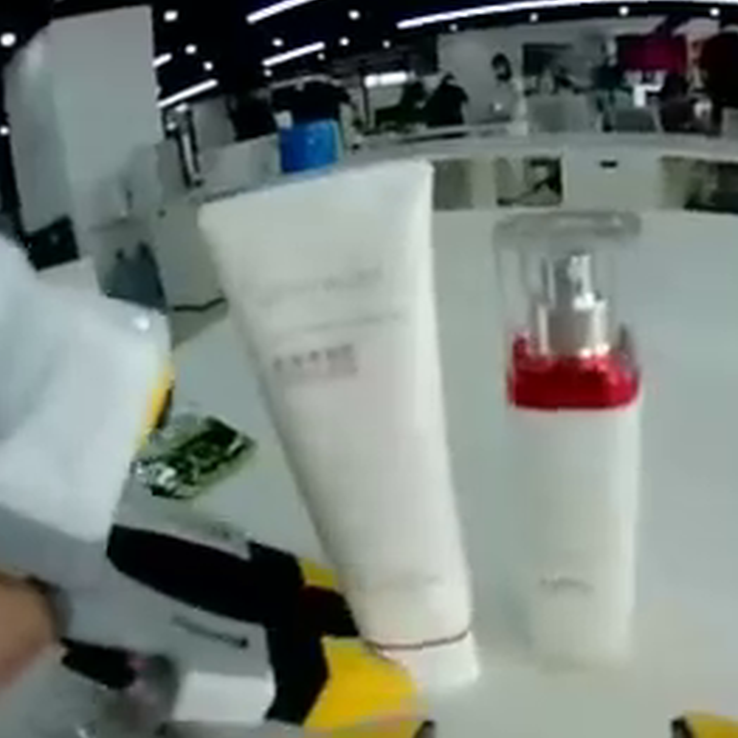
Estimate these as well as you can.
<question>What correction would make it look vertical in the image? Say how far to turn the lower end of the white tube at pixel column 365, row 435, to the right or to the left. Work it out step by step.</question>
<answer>Ends: lower column 451, row 689; upper column 302, row 174
Result: turn it left by 16 deg</answer>
